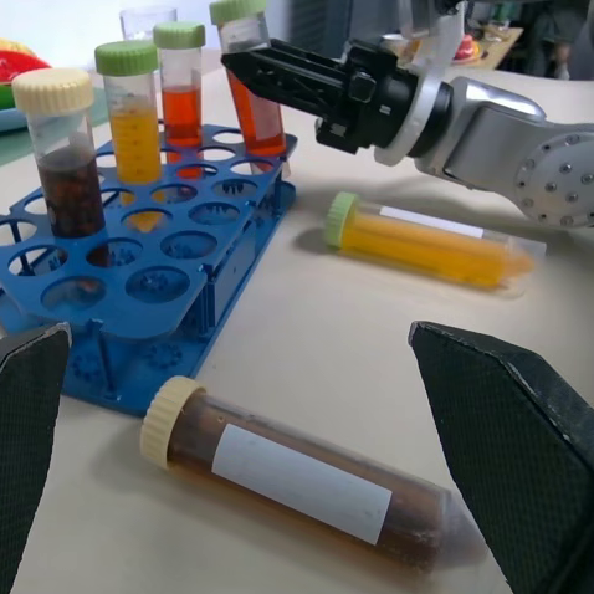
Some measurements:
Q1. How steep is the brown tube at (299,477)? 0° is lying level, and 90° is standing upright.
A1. 2 degrees.

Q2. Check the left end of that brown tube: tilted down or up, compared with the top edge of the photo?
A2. Up.

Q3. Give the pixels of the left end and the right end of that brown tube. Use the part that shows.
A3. (148,412) and (484,557)

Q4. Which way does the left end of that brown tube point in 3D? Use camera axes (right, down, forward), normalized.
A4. x=-0.94, y=-0.28, z=0.20

